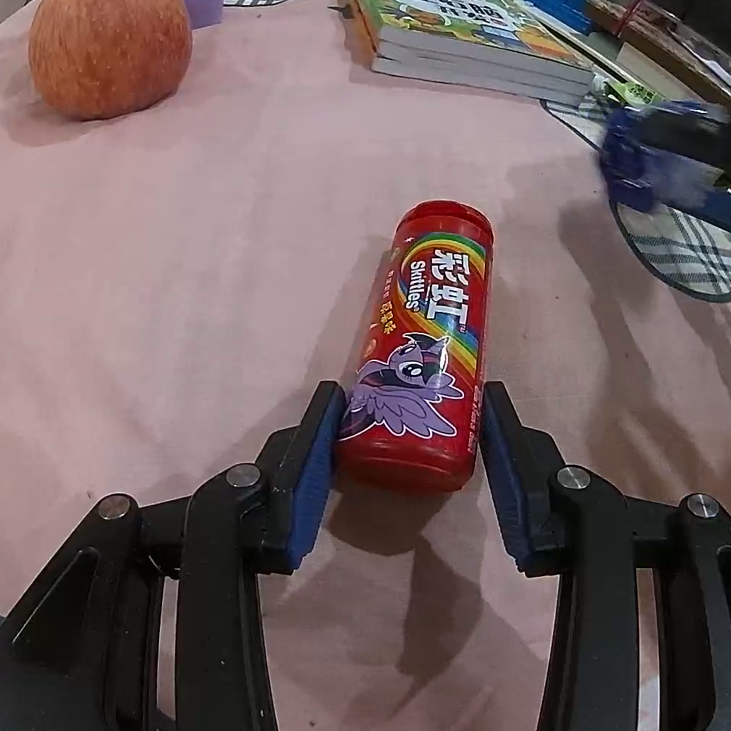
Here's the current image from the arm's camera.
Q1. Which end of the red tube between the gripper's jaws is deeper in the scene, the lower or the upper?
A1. upper

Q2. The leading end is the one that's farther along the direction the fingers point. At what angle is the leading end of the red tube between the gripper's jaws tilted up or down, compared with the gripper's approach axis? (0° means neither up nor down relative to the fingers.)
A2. 35° up

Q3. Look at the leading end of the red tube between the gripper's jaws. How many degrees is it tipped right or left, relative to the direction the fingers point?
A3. 9° right

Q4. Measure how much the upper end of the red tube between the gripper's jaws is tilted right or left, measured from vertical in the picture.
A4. 7° right

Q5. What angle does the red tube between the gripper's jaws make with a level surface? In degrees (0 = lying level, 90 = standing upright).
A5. 1°

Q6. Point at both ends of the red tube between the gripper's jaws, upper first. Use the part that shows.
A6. (441, 200) and (404, 491)

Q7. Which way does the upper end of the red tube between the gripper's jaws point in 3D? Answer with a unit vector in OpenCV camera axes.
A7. [0.18, -0.87, 0.47]

